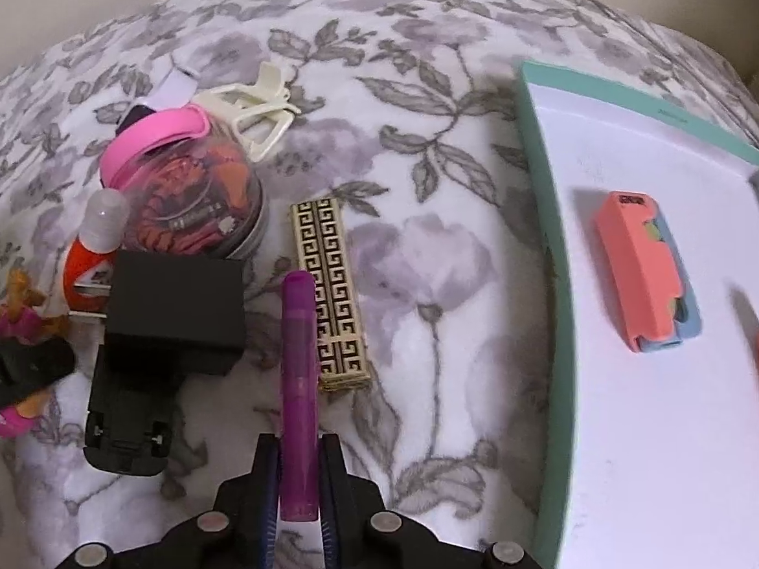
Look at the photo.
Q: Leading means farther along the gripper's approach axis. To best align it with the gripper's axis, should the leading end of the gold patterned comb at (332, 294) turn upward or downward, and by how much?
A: Turn it 55 degrees down.
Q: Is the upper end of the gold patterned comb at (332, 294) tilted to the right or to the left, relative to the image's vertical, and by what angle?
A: 12 degrees left.
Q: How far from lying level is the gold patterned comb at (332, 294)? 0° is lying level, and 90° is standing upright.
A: 1 degree.
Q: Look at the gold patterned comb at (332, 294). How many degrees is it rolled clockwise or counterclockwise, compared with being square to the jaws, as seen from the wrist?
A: 11 degrees CCW.
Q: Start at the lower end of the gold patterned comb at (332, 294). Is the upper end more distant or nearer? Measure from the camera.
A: More distant.
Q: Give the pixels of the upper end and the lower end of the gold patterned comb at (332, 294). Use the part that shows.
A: (311, 200) and (352, 388)
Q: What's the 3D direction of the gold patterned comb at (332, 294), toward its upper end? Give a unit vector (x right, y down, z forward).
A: x=-0.24, y=-0.88, z=0.42
